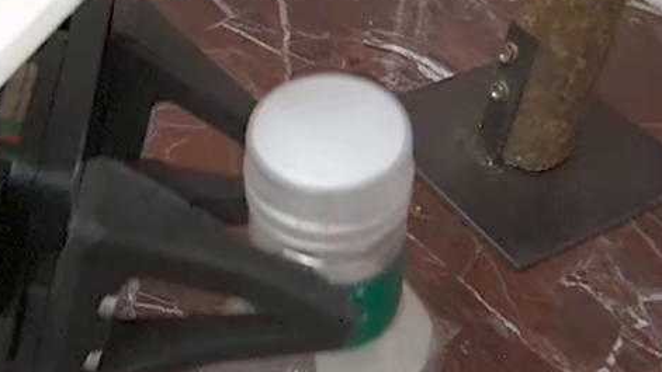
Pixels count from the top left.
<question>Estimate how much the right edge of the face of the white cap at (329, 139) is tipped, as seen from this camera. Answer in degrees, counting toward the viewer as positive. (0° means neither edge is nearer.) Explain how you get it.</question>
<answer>Normal (right, down, forward): (0.06, -0.67, -0.74)
Result: -4</answer>
